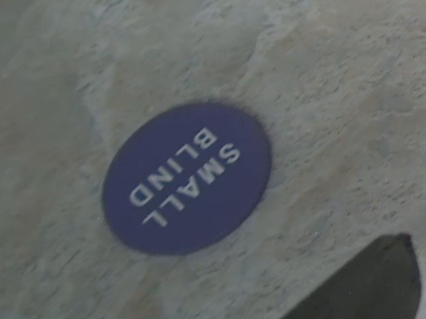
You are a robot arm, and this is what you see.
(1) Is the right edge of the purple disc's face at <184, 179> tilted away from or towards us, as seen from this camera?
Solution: towards
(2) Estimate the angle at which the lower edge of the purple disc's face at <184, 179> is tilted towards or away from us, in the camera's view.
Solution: 5° towards
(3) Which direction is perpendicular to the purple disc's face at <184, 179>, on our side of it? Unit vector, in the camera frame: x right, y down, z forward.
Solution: (-0.41, -0.11, -0.91)
